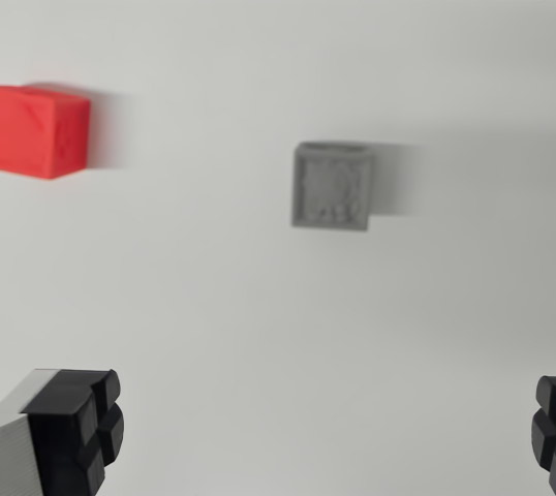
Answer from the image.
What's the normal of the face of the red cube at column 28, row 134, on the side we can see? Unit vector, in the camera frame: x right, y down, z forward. (-0.09, 0.25, -0.96)
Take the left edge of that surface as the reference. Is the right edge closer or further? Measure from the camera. Closer
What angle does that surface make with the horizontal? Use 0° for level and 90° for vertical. 2°
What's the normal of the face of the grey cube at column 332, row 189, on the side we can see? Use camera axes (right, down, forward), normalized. (-0.11, 0.29, -0.95)
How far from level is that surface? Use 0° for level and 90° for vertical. 1°
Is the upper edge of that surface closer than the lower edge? Yes
